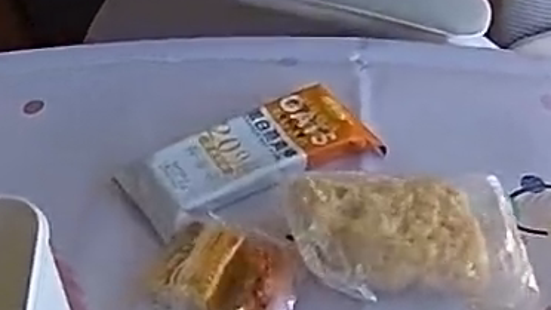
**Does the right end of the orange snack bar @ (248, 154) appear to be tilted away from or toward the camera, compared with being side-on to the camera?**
Away from the camera.

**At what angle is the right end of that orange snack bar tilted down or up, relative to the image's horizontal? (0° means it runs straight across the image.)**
Up by 24 degrees.

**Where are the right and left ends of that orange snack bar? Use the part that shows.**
(364, 104) and (133, 209)

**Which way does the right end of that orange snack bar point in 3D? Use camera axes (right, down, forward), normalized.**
[0.85, -0.41, 0.33]

